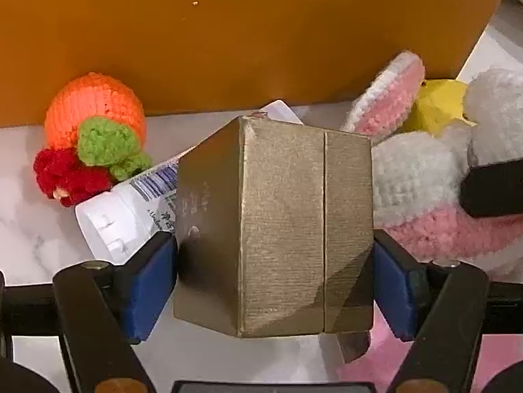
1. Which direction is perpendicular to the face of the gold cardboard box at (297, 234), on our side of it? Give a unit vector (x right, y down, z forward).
x=0.43, y=-0.10, z=-0.90
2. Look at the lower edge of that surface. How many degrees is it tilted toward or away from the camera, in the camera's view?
Toward the camera by 2°
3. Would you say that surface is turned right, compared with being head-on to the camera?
Yes
